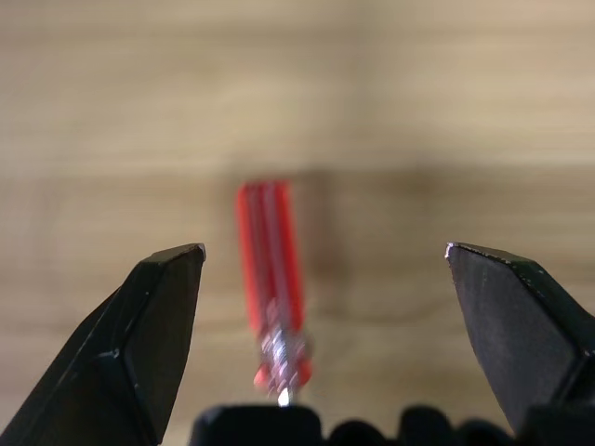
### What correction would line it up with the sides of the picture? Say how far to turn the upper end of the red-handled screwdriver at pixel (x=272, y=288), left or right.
Turn it 8 degrees right

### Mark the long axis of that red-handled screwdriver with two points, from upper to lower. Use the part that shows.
(x=258, y=181) and (x=287, y=404)

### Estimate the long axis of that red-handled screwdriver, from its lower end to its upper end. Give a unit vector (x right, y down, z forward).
(-0.15, -0.96, 0.24)

